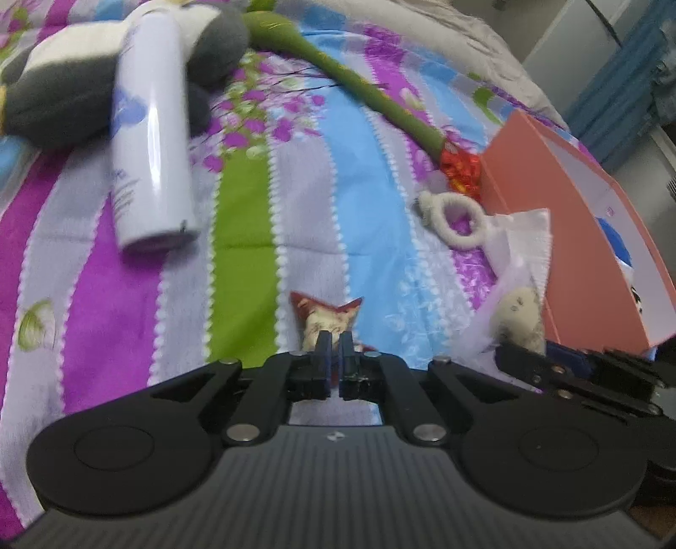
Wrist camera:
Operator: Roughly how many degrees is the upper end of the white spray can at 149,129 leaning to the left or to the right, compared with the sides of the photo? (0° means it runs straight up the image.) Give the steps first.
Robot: Ends: upper 155,9; lower 161,250
Result: 1 deg to the left
